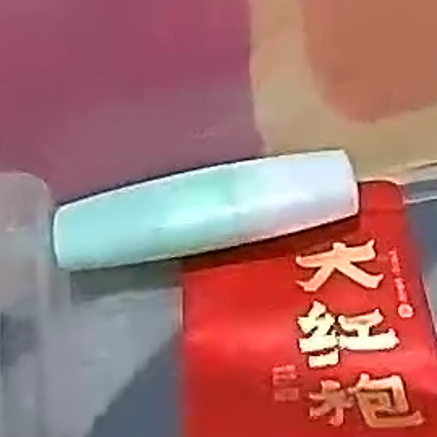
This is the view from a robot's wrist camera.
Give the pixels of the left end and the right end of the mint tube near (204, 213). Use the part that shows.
(51, 247) and (358, 180)
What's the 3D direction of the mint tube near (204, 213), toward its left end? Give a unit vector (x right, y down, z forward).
(-0.98, 0.21, -0.01)
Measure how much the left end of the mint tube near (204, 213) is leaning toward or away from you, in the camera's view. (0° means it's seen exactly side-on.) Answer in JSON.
{"direction": "none", "degrees": 0}
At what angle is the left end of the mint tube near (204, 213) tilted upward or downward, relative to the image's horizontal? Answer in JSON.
{"direction": "down", "degrees": 12}
